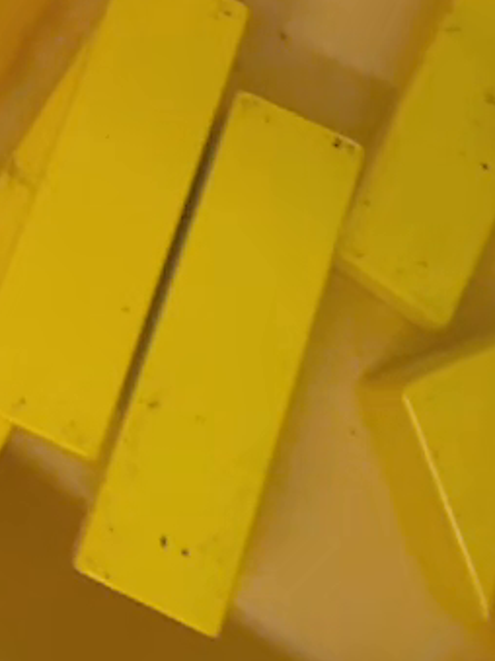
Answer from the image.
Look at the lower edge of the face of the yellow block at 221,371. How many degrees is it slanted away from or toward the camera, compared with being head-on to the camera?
0 degrees
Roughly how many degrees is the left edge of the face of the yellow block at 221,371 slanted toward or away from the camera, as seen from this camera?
toward by 6 degrees
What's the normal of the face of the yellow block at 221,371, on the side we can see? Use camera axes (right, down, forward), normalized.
x=0.13, y=-0.03, z=-0.99
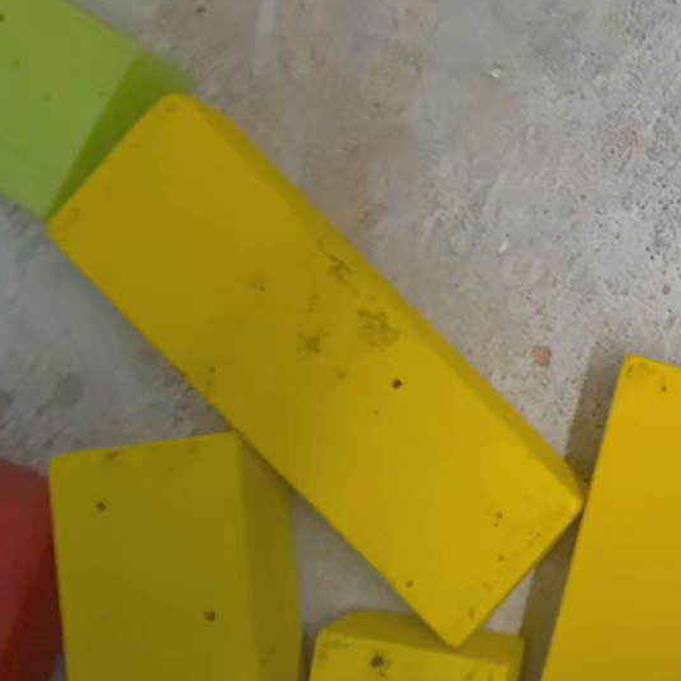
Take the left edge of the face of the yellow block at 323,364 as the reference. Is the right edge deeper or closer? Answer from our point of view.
closer
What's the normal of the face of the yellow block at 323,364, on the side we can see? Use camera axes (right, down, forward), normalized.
x=-0.43, y=-0.02, z=-0.90
